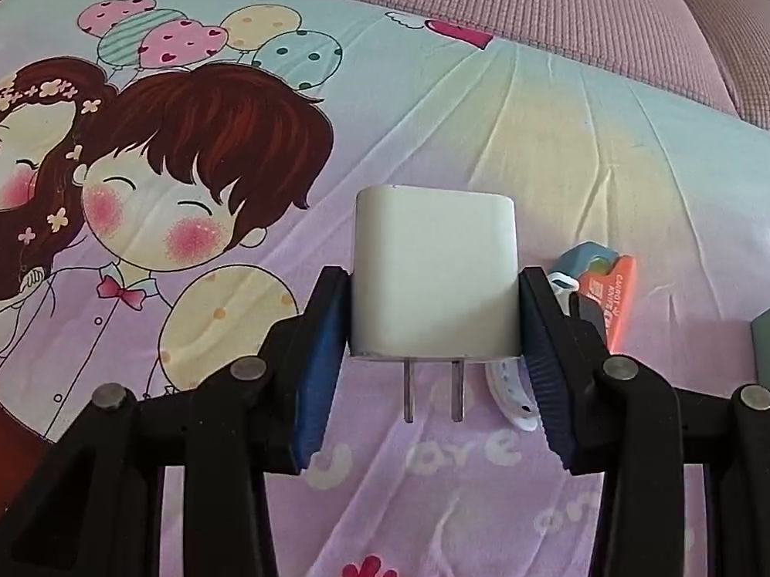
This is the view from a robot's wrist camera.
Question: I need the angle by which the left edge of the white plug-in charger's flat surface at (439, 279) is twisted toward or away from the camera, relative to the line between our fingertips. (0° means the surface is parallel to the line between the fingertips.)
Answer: 9° toward

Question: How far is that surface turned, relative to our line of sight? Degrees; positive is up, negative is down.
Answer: 12

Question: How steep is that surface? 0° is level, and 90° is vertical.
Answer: 13°

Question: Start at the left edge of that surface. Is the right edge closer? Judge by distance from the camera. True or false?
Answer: False

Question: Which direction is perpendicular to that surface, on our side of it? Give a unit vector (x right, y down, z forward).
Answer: (0.08, -0.19, -0.98)

